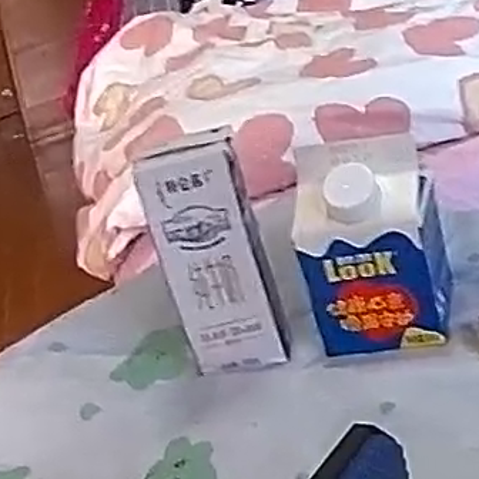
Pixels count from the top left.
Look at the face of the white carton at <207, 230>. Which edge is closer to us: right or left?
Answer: the right edge
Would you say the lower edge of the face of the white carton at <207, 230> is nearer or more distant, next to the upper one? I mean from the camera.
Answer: more distant
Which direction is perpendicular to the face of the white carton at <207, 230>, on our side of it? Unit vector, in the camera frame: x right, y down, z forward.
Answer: (-0.11, 0.44, -0.89)
